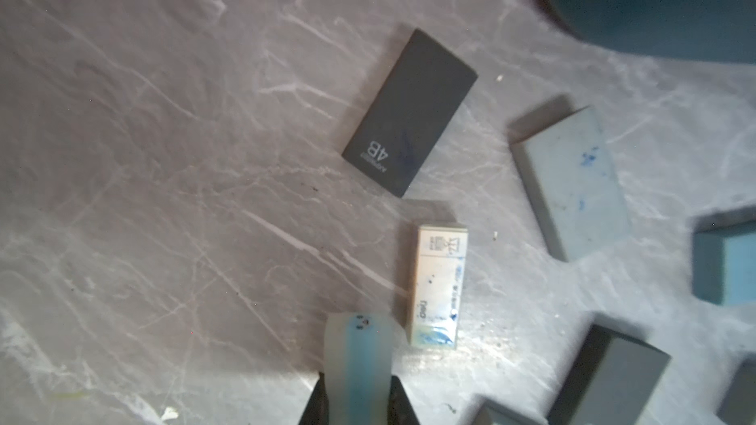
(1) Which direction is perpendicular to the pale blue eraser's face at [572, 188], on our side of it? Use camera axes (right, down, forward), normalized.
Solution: [0.03, 0.09, -1.00]
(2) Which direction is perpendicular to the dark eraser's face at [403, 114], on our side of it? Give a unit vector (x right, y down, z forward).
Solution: [0.07, 0.06, -1.00]
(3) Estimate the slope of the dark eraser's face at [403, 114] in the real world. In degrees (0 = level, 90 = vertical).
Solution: 1 degree
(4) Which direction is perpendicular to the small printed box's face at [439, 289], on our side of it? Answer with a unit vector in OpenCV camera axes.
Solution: [0.04, 0.08, -1.00]
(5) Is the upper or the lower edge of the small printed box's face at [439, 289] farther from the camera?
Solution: lower
